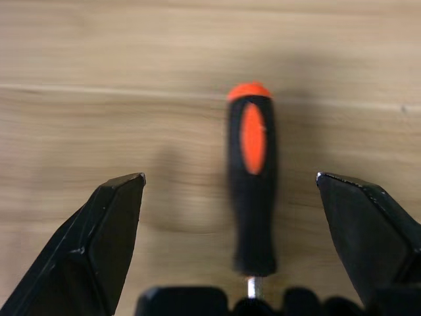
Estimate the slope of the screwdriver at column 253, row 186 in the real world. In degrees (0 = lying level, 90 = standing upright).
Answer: 9°.
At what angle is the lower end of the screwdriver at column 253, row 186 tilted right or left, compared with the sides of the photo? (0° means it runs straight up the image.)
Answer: 1° right.
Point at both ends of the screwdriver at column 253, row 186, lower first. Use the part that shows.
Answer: column 255, row 298 and column 250, row 82
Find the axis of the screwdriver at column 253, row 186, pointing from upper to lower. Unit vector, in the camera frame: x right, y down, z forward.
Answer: (-0.01, 0.98, -0.22)
